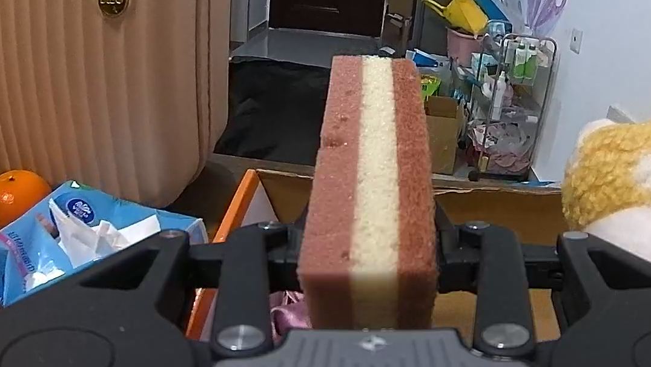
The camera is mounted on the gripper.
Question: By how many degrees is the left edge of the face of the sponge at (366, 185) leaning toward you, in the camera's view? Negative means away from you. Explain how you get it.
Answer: Normal (right, down, forward): [-0.10, -0.72, -0.69]
Result: -4

